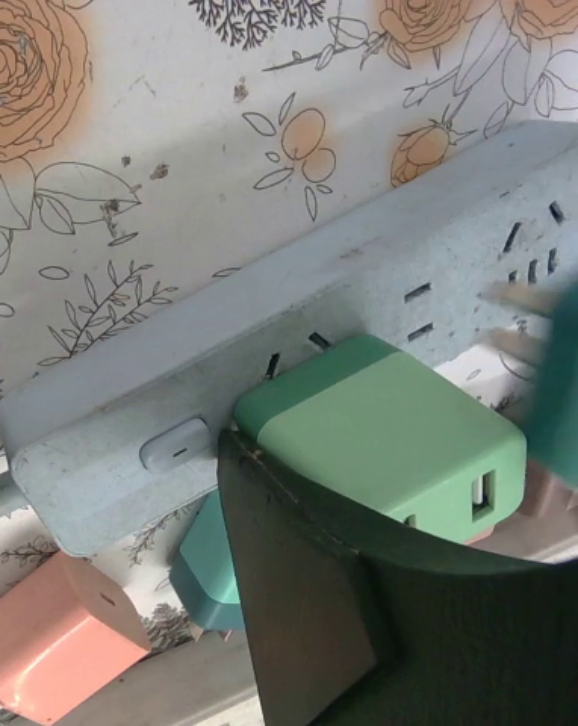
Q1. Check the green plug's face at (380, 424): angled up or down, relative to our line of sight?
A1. up

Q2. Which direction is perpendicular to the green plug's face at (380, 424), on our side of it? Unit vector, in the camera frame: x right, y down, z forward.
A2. x=-0.13, y=-0.73, z=-0.67

